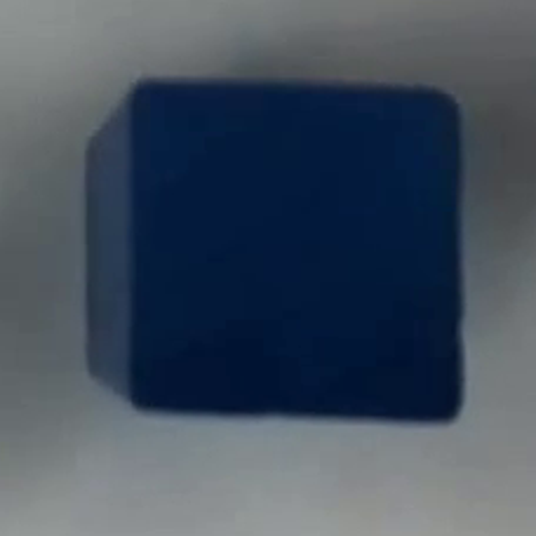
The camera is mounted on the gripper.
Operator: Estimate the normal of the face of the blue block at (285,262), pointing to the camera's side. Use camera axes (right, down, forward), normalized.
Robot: [0.11, 0.02, -0.99]
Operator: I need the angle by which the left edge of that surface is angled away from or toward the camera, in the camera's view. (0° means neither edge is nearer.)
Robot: 7 degrees toward the camera
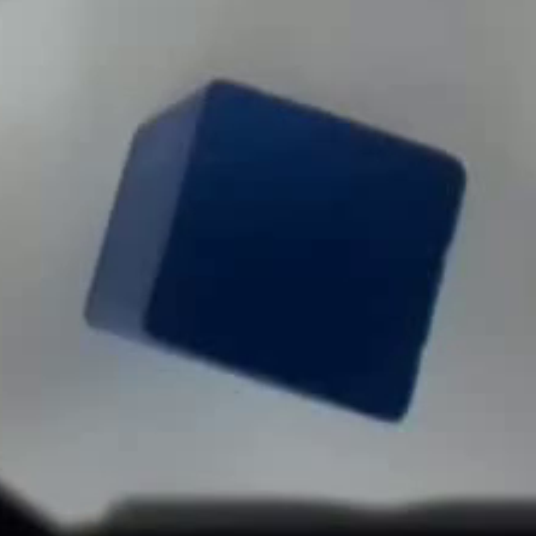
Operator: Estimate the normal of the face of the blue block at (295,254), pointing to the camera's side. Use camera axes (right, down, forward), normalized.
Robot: [0.15, 0.02, -0.99]
